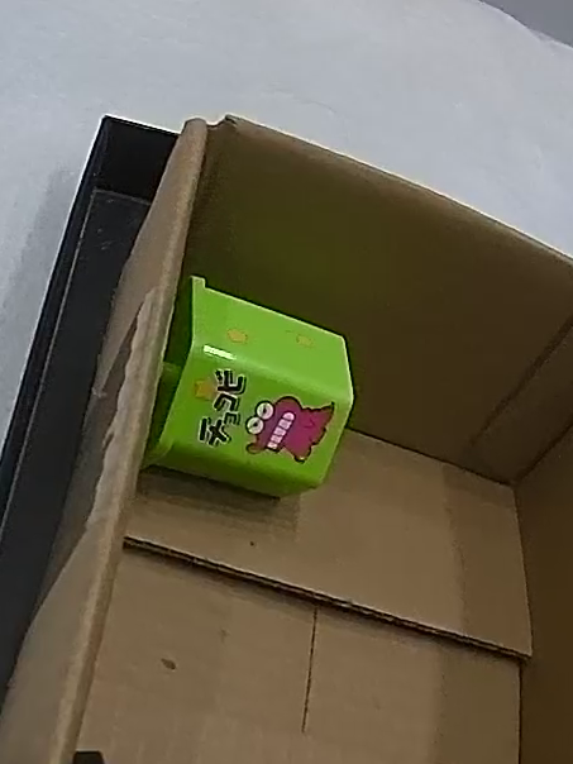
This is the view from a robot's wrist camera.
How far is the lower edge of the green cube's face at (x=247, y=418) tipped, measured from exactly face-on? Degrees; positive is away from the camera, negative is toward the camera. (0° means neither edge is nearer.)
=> 31
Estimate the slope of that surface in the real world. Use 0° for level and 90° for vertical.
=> 66°
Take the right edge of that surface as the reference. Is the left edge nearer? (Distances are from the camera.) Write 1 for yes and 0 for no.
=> 1
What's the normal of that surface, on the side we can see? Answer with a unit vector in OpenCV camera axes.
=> (0.17, 0.48, -0.86)
